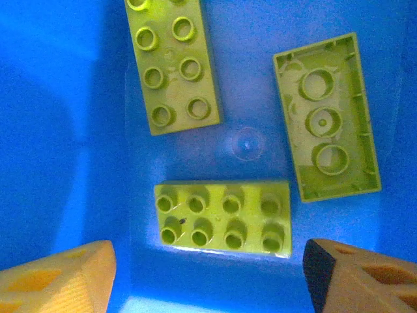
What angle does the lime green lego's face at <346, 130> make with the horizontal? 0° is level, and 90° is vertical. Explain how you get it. Normal (right, down, forward): (-0.17, 0.12, -0.98)
Up: (-0.20, 0.13, -0.97)
Result: 2°
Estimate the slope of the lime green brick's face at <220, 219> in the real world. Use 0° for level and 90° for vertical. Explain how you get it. Normal (right, down, forward): (-0.22, 0.13, -0.97)
Up: (-0.20, 0.13, -0.97)
Result: 1°
